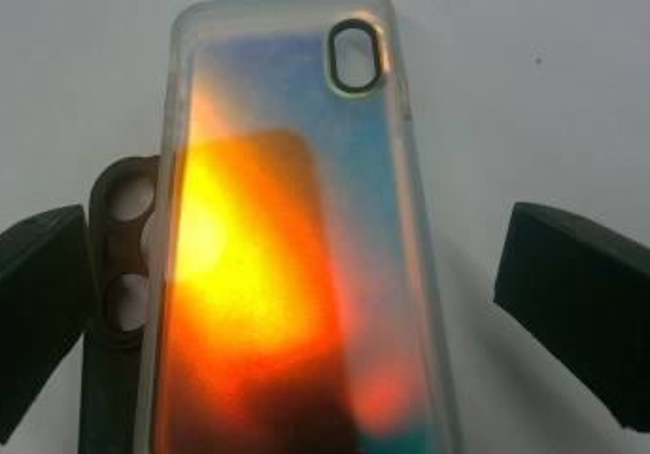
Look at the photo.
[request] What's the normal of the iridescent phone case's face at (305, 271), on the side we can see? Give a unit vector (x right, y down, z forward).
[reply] (-0.01, -0.34, -0.94)
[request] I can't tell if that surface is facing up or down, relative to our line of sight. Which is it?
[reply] up
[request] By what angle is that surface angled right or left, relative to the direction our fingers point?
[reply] 11 degrees left
